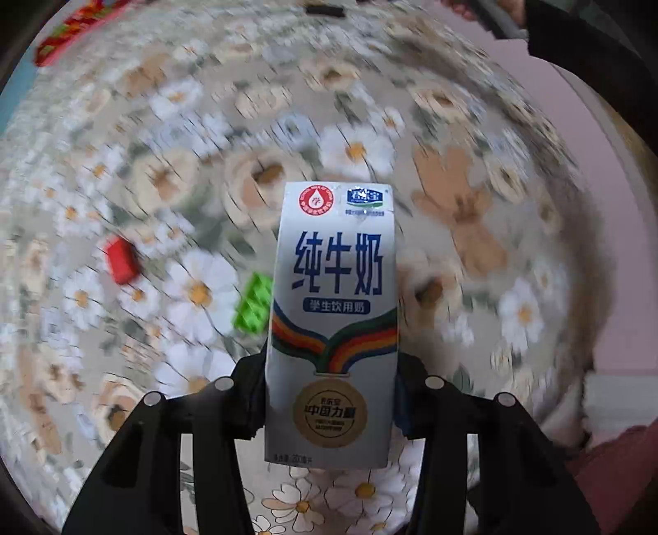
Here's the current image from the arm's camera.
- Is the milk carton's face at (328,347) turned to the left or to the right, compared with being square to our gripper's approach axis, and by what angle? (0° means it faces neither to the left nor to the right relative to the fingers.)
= 0°
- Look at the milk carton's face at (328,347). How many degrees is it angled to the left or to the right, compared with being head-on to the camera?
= 0°
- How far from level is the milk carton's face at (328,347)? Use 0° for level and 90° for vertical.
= 7°
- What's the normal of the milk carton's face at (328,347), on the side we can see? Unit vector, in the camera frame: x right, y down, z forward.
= x=0.00, y=-0.29, z=-0.96
